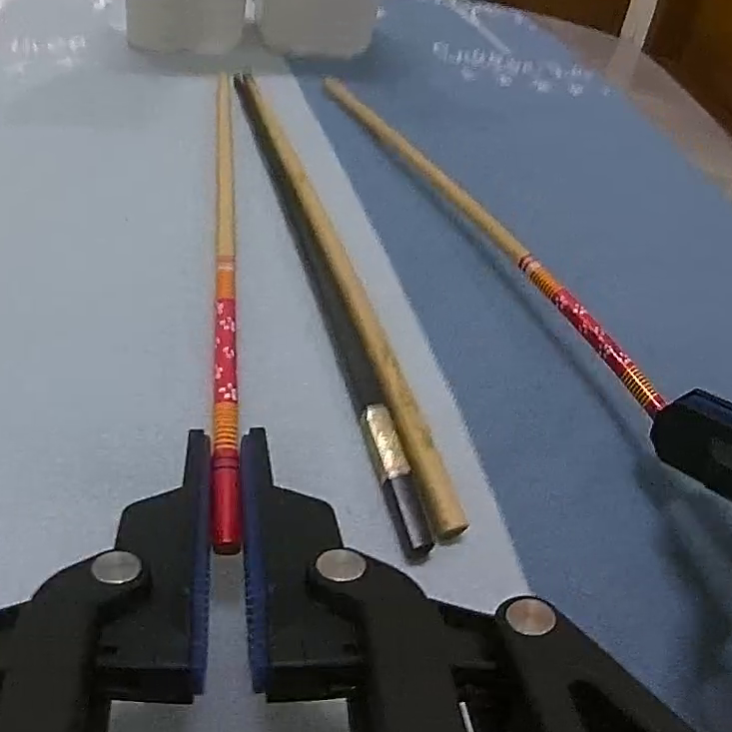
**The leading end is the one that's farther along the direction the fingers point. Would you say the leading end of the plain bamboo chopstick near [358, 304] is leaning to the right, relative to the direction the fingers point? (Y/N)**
N

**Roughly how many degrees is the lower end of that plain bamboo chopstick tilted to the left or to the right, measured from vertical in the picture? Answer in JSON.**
{"direction": "right", "degrees": 24}

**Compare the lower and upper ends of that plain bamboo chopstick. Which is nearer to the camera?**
lower

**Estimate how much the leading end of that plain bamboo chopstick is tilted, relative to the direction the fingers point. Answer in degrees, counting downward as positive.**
-30

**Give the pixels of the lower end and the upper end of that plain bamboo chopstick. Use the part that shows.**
[455, 537] and [247, 77]

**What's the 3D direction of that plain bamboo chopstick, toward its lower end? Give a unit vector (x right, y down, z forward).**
(0.33, 0.77, -0.54)

